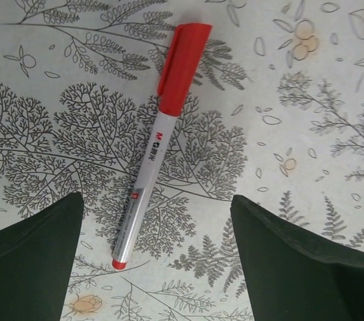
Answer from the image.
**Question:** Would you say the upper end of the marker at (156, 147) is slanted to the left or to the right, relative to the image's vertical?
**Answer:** Right

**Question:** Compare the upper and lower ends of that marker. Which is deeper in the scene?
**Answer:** Lower

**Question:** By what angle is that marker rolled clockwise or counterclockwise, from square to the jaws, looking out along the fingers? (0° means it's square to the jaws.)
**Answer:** 19 degrees CW

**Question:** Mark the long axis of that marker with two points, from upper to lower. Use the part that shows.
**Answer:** (195, 20) and (118, 269)

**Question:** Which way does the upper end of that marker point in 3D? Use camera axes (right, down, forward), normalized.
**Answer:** x=0.31, y=-0.89, z=-0.33

